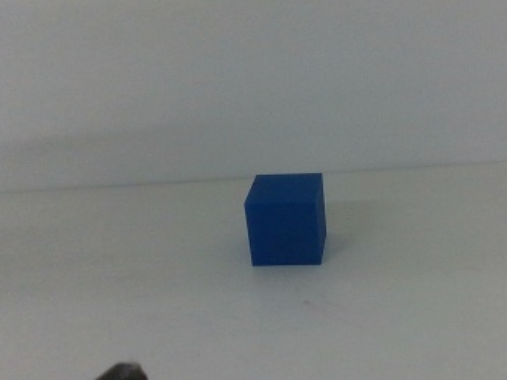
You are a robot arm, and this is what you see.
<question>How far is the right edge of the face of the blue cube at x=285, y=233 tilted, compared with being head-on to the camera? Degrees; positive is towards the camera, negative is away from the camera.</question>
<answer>5</answer>
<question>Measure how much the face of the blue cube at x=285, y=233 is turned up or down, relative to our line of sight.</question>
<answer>35° down</answer>
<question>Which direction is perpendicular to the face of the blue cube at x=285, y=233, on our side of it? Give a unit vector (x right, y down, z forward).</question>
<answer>(-0.12, 0.52, -0.84)</answer>
